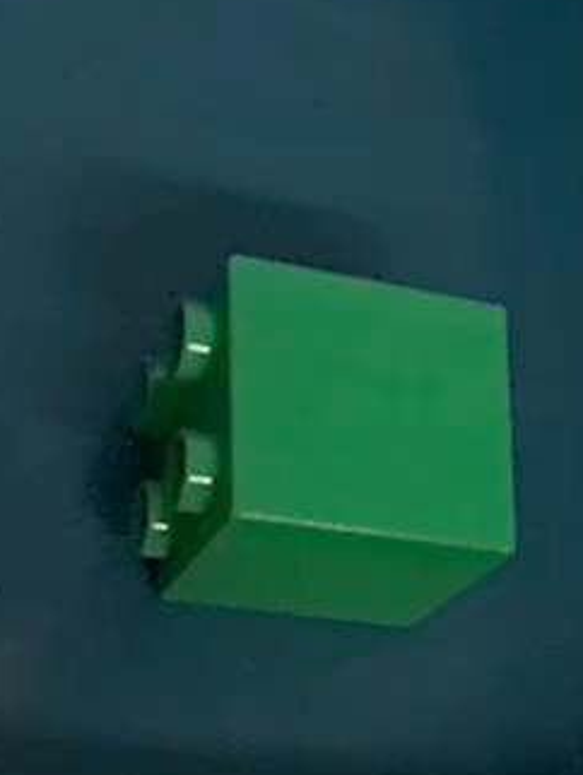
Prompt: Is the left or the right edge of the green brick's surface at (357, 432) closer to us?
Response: left

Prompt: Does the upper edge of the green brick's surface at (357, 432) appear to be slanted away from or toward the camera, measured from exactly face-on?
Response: away

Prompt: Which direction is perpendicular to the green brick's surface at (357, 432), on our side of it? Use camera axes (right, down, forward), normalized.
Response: [0.35, -0.38, -0.86]

